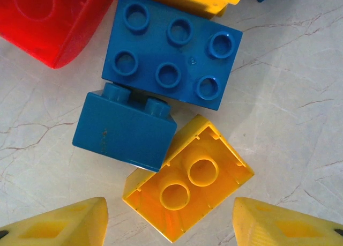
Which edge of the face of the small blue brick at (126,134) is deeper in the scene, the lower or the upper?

lower

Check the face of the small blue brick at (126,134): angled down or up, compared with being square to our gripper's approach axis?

up

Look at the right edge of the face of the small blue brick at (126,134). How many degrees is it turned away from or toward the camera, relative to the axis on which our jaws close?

away by 5°

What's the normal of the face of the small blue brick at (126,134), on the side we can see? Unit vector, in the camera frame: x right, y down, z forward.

[0.11, 0.19, -0.98]

